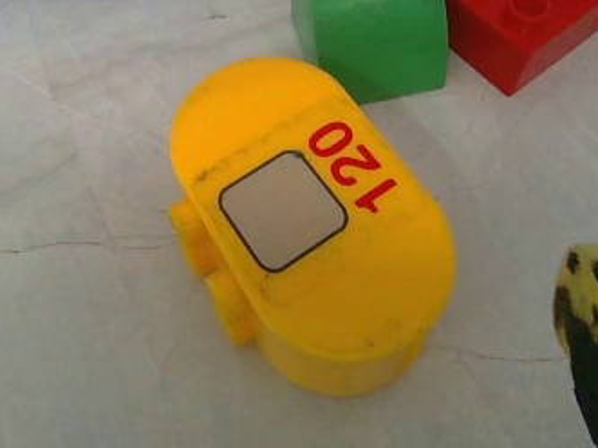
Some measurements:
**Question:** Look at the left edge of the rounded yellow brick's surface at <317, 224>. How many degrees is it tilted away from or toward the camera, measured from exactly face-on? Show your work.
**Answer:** Normal (right, down, forward): [0.01, -0.35, -0.94]
Result: 2 degrees toward the camera

